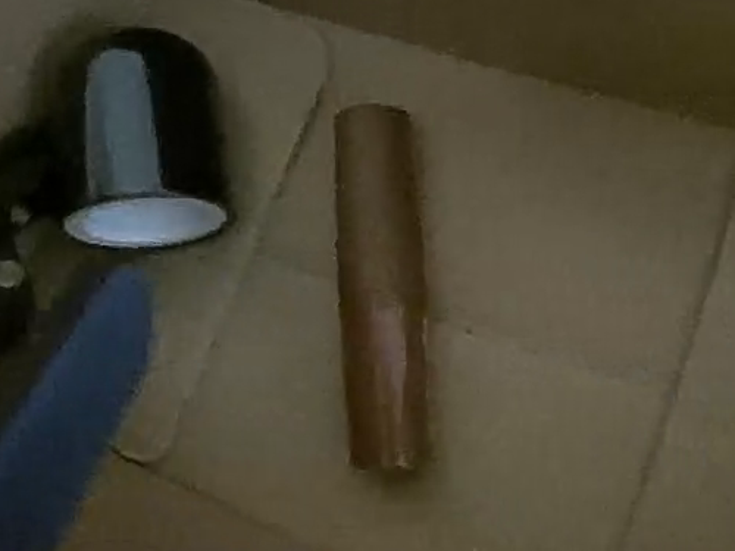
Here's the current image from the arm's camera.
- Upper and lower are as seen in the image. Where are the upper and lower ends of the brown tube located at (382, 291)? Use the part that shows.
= (372, 106) and (395, 475)
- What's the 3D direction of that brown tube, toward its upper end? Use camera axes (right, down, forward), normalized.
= (-0.05, -0.99, 0.15)
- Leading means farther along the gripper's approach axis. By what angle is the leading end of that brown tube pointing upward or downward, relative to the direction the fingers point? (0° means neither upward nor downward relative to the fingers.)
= 50 deg up
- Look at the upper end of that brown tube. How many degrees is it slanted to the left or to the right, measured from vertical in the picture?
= 3 deg left
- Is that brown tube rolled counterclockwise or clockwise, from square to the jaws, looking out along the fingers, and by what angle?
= 6 deg CCW
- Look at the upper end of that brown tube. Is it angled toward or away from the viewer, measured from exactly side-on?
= away
